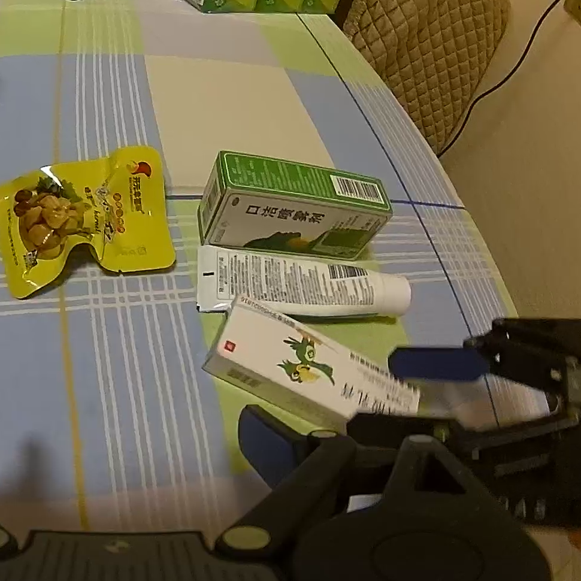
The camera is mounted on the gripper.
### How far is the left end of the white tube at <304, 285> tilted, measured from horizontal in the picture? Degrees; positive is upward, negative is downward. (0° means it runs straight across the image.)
9

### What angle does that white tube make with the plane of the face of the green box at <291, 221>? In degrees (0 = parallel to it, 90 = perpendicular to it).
12°.

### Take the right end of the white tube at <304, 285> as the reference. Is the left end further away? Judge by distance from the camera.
No.

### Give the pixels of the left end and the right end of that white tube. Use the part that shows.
<196, 270> and <410, 302>

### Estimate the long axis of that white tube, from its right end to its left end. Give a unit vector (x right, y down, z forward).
x=-0.97, y=-0.14, z=-0.19

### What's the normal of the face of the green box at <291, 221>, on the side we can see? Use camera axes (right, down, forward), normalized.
x=0.19, y=0.86, z=-0.48

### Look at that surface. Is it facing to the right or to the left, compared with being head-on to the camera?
To the right.

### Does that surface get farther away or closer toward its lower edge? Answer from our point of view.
Farther away.

